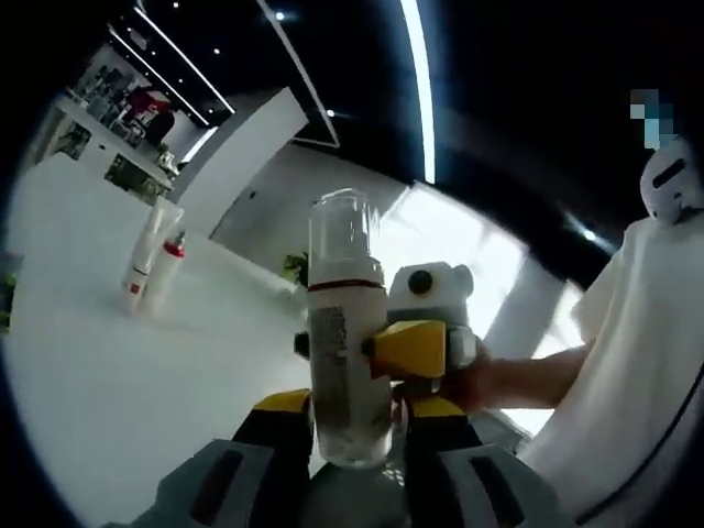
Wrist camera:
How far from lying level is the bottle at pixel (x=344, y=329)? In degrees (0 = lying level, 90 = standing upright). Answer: 51°.
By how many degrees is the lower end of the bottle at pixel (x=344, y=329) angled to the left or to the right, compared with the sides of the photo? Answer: 2° right.
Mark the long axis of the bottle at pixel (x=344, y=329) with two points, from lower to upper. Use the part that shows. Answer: (x=352, y=467) and (x=340, y=189)
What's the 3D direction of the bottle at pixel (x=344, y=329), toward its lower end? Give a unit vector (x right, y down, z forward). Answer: x=0.04, y=0.97, z=-0.25
